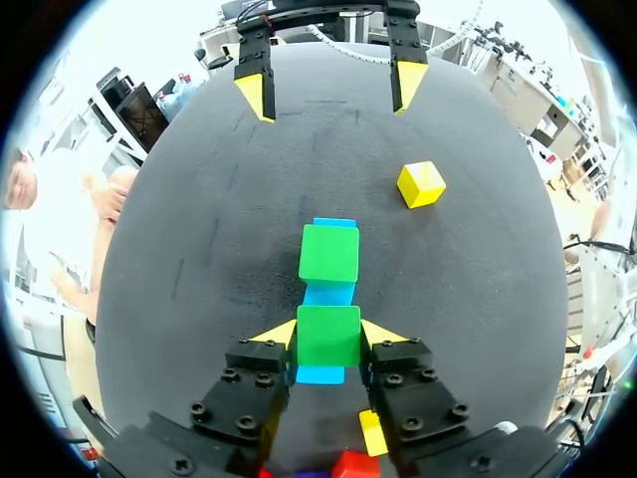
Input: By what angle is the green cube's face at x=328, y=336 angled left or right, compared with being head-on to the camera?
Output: 1° left
